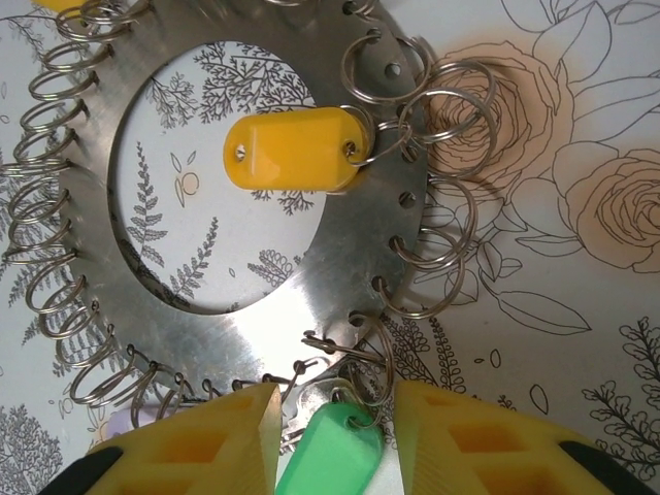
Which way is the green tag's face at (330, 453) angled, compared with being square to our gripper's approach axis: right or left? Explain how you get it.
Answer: Normal (right, down, forward): x=-0.34, y=0.05, z=-0.94
Fingers: x=0.00, y=-0.42, z=0.91
Result: Left.
